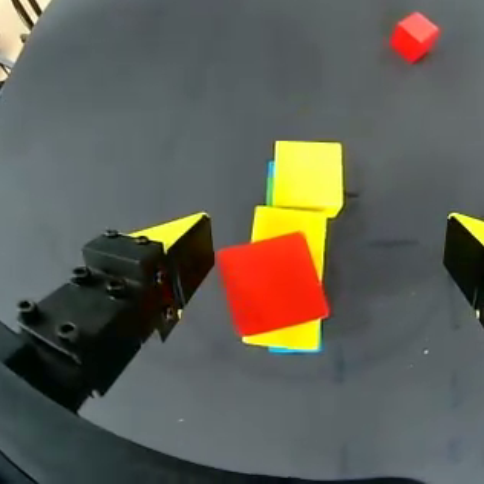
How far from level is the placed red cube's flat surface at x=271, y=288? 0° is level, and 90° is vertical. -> 4 deg.
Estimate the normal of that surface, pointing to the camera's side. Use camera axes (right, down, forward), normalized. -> (-0.12, -0.15, -0.98)
